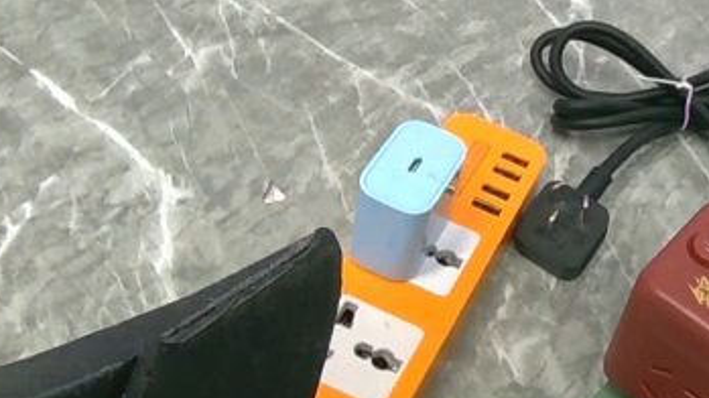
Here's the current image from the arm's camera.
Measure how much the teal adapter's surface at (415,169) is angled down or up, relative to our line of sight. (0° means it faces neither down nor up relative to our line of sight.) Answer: up by 41 degrees
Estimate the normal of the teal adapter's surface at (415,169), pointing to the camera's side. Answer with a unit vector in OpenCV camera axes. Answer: [0.04, -0.63, -0.78]
